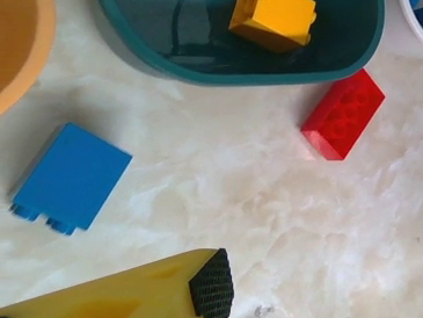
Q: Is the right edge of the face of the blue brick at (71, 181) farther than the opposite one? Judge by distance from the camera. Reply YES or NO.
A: YES
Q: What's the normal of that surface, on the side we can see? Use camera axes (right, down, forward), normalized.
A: (0.40, 0.01, -0.92)
